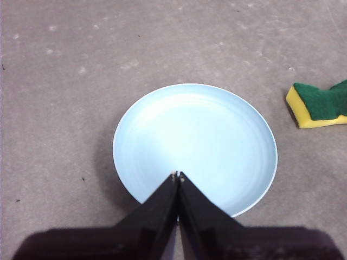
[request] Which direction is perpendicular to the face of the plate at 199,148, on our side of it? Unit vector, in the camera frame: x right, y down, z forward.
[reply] (0.01, -0.56, -0.83)
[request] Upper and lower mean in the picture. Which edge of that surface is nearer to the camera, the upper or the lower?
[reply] the lower edge
